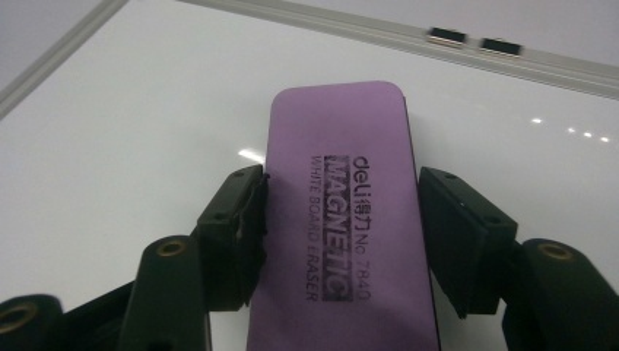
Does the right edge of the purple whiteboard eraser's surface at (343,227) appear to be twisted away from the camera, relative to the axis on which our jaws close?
No

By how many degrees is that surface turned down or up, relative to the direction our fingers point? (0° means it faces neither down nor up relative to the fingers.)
Up by 42°

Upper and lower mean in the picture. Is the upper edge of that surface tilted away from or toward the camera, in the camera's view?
Away from the camera

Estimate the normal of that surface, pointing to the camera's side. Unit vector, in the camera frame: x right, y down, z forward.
x=-0.14, y=-0.40, z=-0.91

